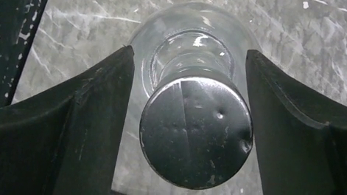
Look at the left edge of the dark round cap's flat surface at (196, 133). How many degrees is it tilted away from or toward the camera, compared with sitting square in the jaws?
Toward by 1°

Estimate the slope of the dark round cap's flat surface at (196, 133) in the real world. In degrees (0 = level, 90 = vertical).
2°

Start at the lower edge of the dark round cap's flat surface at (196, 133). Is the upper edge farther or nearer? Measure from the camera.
Nearer

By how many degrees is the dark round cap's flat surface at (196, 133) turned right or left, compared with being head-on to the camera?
0°

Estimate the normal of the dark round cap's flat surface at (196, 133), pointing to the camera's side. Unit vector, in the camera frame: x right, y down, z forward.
x=-0.07, y=0.21, z=-0.98

